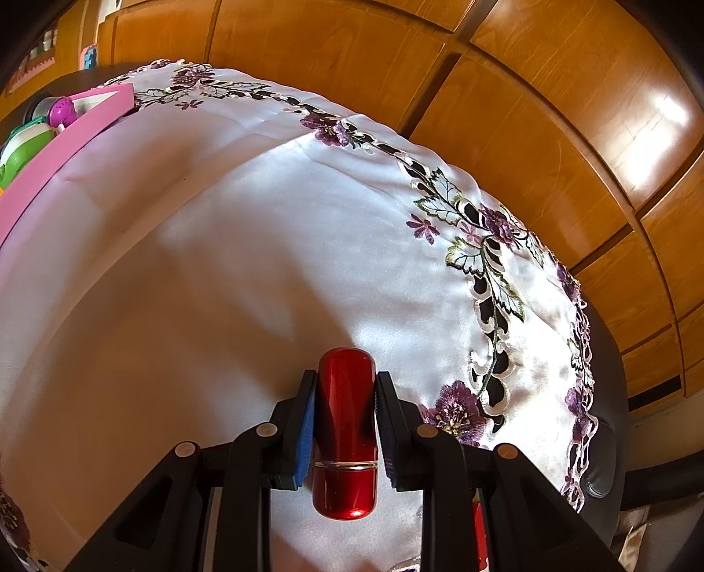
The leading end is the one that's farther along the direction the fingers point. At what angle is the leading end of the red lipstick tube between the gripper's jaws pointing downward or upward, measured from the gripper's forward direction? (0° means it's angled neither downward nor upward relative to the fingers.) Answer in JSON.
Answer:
{"direction": "up", "degrees": 48}
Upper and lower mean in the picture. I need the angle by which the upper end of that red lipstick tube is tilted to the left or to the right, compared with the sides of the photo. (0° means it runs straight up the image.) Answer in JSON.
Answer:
{"direction": "right", "degrees": 1}
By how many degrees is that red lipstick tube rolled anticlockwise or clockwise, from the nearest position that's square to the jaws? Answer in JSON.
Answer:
{"direction": "none", "degrees": 0}
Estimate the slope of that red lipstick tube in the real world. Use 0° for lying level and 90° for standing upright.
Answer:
0°
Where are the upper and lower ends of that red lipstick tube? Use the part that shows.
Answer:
345,348 and 343,519
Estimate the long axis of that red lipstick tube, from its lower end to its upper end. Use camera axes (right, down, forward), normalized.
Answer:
x=0.00, y=-0.85, z=0.52
